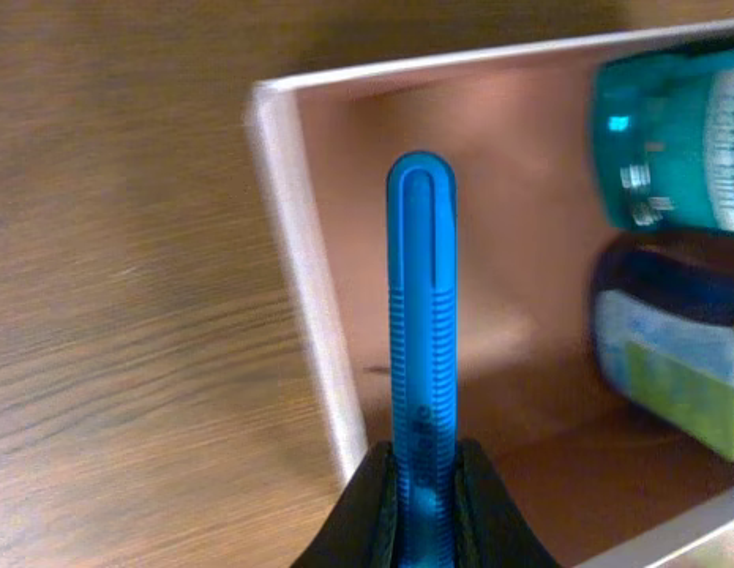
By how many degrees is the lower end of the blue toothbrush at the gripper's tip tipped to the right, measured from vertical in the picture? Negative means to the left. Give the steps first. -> Ends: lower (424, 567); upper (424, 152)
Result: 0
